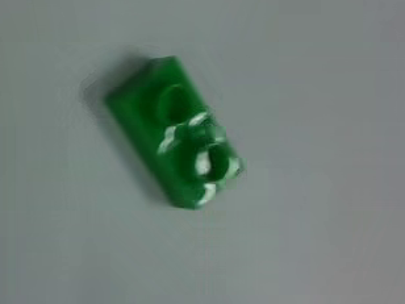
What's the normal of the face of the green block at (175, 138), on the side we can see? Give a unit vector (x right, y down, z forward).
[0.48, 0.06, -0.88]

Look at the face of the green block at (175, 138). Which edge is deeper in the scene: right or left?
the right edge

